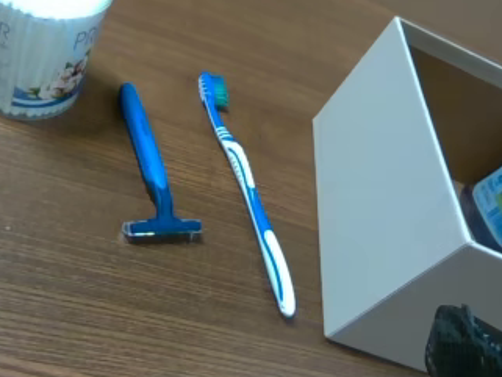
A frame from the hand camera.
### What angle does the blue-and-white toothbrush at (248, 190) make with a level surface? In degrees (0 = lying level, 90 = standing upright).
1 degree

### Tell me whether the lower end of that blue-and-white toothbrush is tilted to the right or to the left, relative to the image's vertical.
right

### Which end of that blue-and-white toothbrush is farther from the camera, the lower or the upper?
upper

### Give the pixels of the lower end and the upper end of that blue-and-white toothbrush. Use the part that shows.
(296, 315) and (202, 72)

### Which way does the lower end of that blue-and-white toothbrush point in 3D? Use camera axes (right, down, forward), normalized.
x=0.31, y=0.80, z=-0.52

